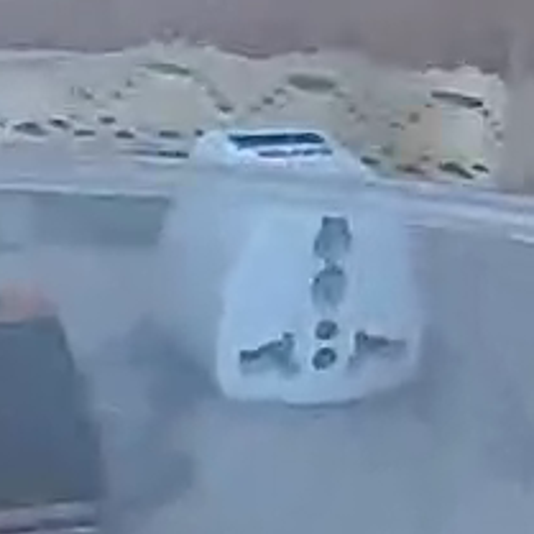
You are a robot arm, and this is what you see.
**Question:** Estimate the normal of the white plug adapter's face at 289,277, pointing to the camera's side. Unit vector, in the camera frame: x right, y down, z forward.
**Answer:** (-0.09, 0.45, -0.89)

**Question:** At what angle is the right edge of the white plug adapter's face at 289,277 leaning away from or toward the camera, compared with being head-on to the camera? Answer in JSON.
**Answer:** {"direction": "toward", "degrees": 5}

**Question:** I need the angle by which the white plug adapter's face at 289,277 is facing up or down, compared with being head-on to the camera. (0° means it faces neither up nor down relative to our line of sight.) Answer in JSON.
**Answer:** {"direction": "down", "degrees": 27}

